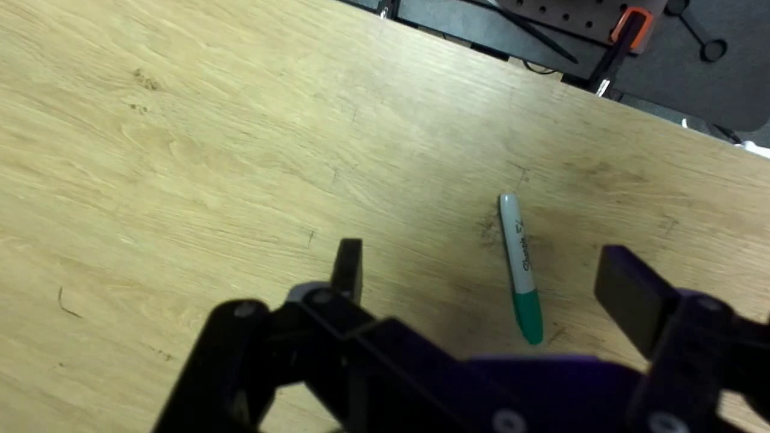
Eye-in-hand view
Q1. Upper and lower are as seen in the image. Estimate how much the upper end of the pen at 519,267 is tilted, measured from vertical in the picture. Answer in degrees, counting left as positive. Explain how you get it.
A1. Ends: upper 506,193; lower 533,344
Result: 10

